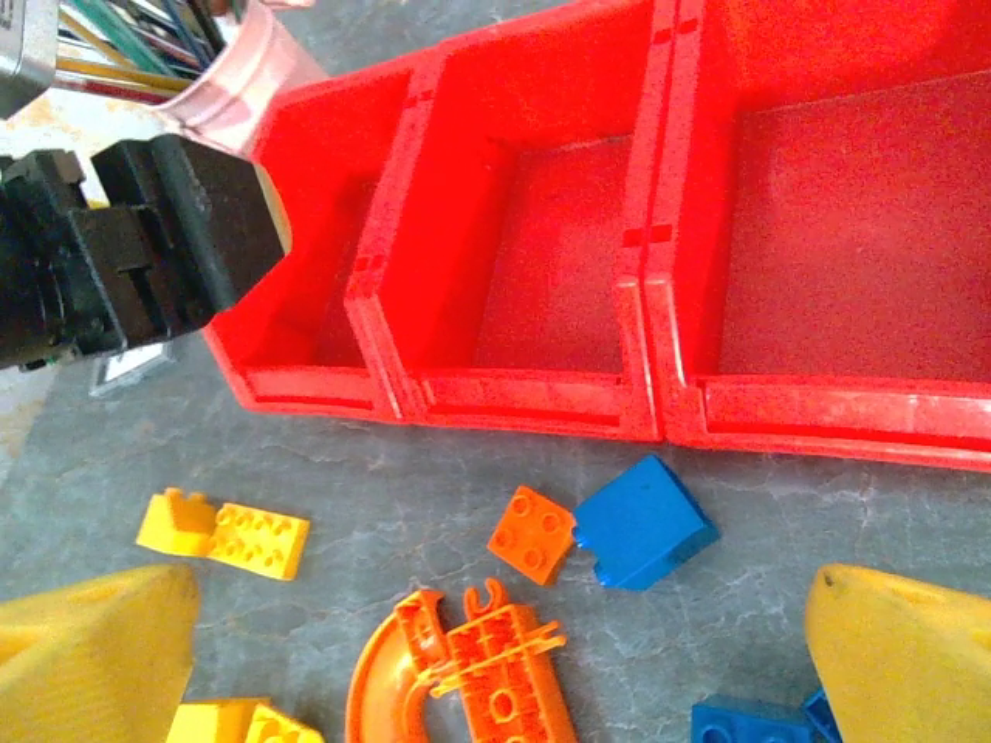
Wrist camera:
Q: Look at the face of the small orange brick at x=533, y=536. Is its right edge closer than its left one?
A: Yes.
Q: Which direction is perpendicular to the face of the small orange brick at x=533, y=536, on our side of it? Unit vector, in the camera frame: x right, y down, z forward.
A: x=-0.45, y=-0.35, z=-0.82
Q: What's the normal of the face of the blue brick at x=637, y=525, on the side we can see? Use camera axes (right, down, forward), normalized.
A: x=-0.49, y=-0.34, z=-0.80
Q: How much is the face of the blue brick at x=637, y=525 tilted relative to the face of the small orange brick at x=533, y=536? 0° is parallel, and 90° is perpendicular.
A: 3 deg.
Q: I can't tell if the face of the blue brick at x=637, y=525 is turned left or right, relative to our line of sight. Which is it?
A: Left.
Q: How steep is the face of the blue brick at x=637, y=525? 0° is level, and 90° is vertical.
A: 1 deg.
